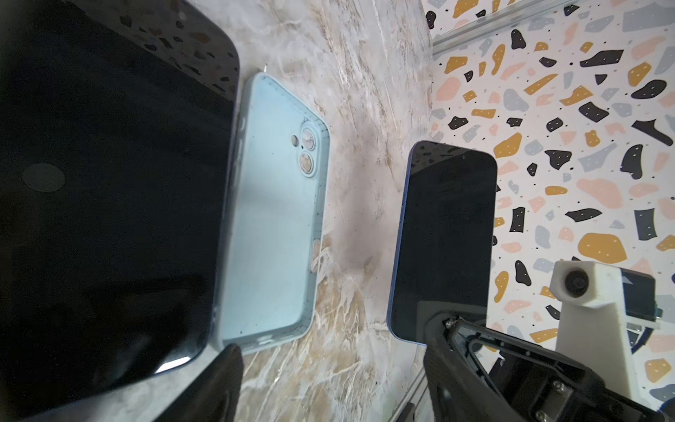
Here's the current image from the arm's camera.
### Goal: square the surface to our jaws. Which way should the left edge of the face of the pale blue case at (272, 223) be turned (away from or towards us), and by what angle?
Turn it away from us by 56 degrees.

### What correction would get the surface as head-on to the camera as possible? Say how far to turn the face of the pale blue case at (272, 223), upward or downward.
0 degrees.

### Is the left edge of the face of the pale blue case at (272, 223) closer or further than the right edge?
Closer.

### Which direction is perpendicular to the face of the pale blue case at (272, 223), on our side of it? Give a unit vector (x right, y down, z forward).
x=0.85, y=-0.03, z=-0.53

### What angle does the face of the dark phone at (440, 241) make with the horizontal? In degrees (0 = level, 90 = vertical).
55 degrees.

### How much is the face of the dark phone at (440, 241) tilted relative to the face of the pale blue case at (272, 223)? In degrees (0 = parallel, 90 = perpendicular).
56 degrees.

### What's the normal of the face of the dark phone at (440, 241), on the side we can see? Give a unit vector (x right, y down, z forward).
x=0.04, y=-0.19, z=-0.98

